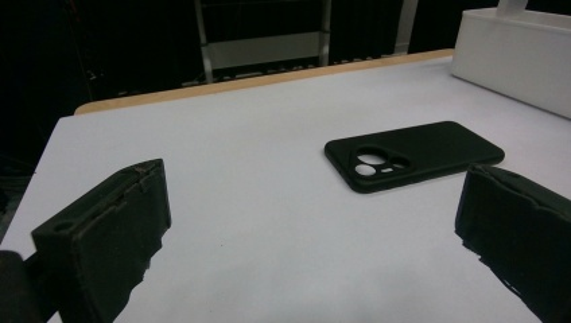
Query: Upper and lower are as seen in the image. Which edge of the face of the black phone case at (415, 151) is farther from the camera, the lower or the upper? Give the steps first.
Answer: Normal (right, down, forward): [0.00, -0.81, -0.59]
Result: upper
